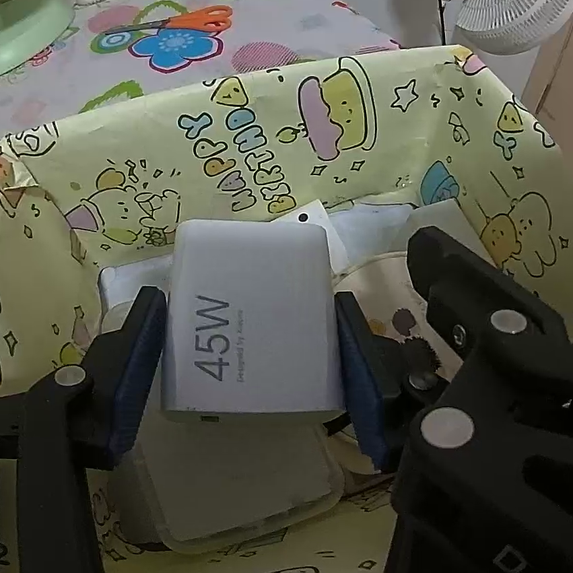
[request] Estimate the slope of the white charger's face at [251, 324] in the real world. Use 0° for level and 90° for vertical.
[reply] 5°
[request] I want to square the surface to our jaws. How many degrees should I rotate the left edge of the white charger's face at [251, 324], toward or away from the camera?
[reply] 0°
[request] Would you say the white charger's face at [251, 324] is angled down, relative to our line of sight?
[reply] no
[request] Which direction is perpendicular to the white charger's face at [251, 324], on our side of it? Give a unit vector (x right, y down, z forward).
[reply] (0.10, -0.45, -0.89)
